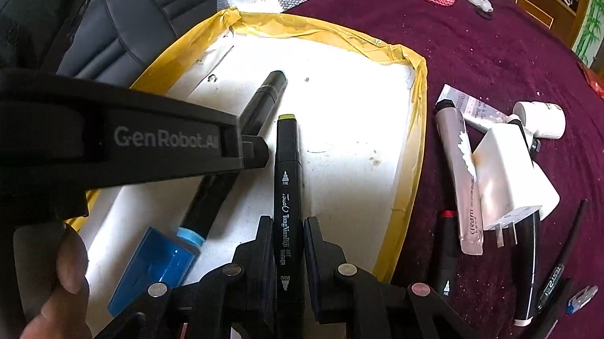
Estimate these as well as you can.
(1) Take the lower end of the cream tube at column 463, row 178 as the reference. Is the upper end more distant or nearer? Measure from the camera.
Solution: More distant.
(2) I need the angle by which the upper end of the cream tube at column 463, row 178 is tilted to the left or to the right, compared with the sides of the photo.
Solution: 11 deg to the left.
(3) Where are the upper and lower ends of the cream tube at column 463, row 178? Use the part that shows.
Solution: column 442, row 101 and column 472, row 256
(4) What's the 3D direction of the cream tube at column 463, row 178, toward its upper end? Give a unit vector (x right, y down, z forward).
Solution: x=-0.01, y=-0.94, z=0.35
